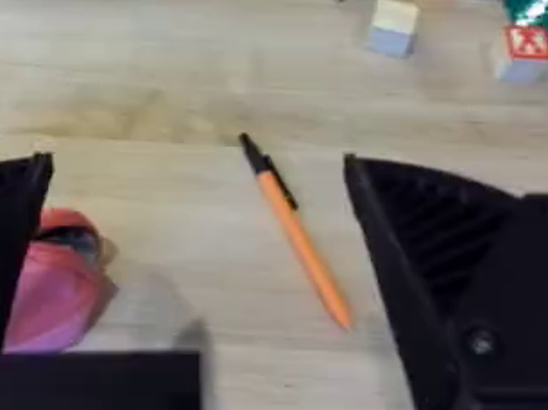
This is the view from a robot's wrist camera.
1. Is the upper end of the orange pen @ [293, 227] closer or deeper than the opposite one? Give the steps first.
Ends: upper [244, 133]; lower [346, 329]
Axis, lower to upper (right, down, forward): [-0.43, -0.84, 0.33]
Result: deeper
